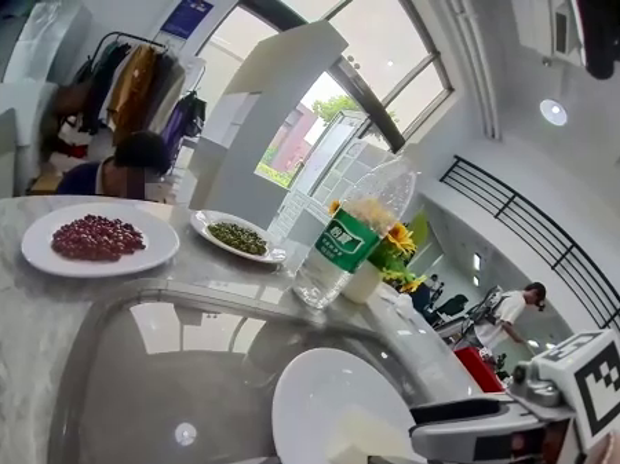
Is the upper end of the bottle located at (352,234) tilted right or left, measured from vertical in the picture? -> right
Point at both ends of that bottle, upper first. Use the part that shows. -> (410,162) and (302,301)
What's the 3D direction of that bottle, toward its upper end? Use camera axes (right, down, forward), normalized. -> (0.56, -0.83, -0.09)
